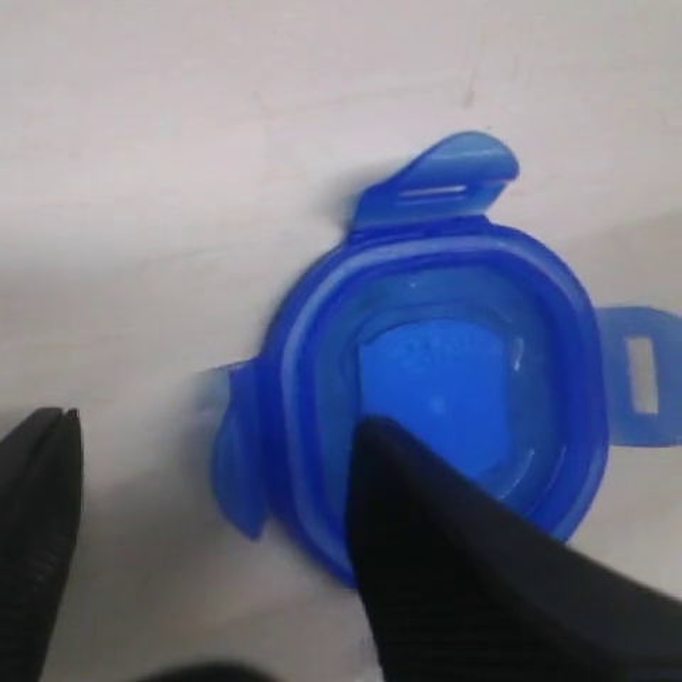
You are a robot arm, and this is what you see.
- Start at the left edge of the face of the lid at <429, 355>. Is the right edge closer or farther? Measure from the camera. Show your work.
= Normal (right, down, forward): x=0.42, y=0.06, z=-0.91
Result: farther
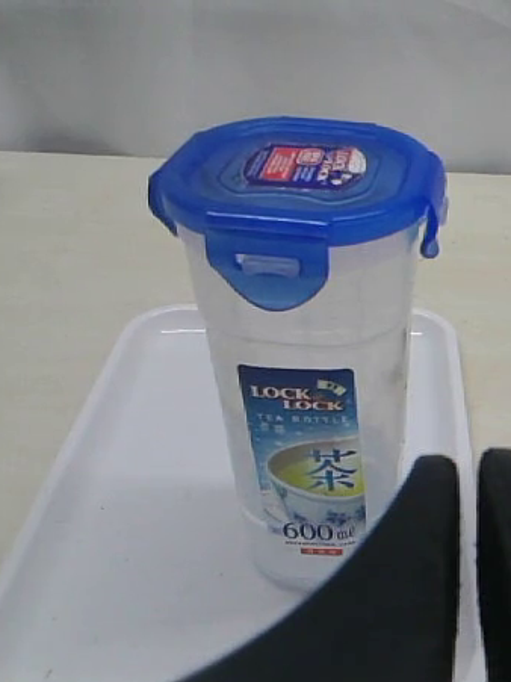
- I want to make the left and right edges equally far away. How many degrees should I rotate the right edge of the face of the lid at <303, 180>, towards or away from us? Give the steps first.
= Normal (right, down, forward): x=-0.08, y=-0.82, z=-0.57
Result: turn it away from us by 4 degrees
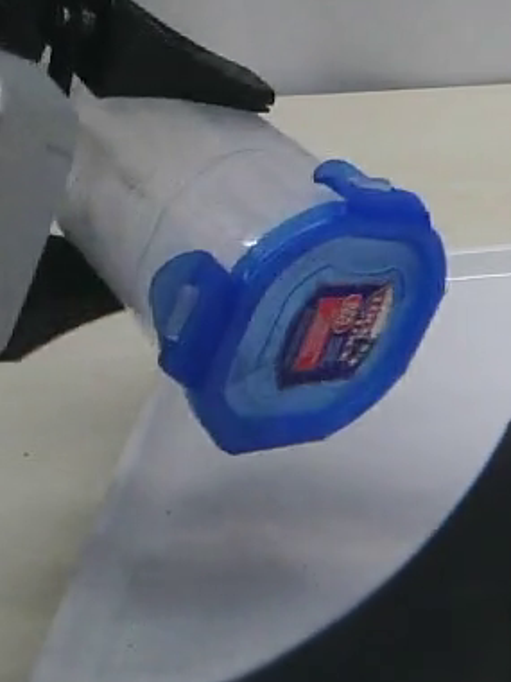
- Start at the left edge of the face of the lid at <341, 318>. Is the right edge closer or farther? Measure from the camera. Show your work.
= Normal (right, down, forward): x=0.42, y=0.58, z=-0.70
Result: farther
